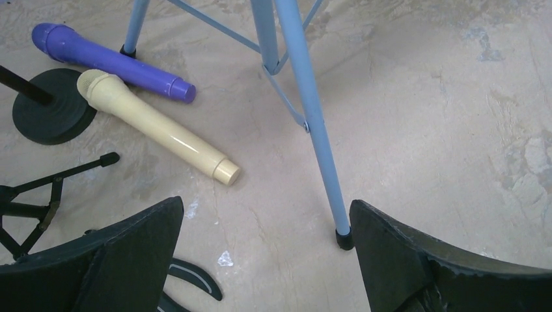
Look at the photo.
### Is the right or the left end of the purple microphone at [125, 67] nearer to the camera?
Right.

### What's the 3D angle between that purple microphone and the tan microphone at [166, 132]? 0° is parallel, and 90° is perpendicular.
10 degrees.

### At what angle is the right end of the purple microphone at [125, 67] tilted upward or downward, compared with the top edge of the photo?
Down by 21 degrees.

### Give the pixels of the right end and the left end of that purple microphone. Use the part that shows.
[195, 95] and [32, 31]

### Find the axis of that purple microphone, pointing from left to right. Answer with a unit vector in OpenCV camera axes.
x=0.92, y=0.37, z=-0.12

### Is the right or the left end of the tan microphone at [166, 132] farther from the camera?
Left.

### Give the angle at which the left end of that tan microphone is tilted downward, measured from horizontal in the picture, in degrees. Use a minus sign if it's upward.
-33

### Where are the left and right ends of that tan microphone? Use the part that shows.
[79, 76] and [236, 178]

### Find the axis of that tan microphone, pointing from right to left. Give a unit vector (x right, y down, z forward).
x=-0.84, y=-0.52, z=0.15

